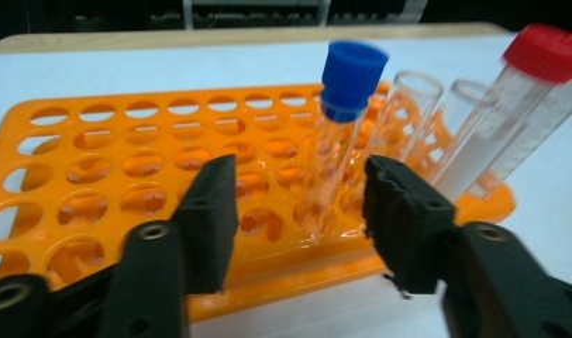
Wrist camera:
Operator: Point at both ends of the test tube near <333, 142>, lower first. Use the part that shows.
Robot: <307, 233> and <362, 43>
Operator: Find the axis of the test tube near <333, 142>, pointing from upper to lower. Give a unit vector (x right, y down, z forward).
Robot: (-0.10, 0.66, 0.74)
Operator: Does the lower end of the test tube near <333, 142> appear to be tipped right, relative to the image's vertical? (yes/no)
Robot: No.
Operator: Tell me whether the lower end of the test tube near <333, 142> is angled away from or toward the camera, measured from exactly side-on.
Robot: Away.
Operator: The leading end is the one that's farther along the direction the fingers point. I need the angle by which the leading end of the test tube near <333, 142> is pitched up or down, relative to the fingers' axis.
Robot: 59 deg down.
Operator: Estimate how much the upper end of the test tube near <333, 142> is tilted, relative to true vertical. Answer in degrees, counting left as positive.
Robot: 2
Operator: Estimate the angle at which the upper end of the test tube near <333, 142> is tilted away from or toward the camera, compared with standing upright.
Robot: 4 deg toward.
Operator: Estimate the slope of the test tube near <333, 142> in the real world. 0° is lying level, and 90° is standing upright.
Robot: 86 deg.
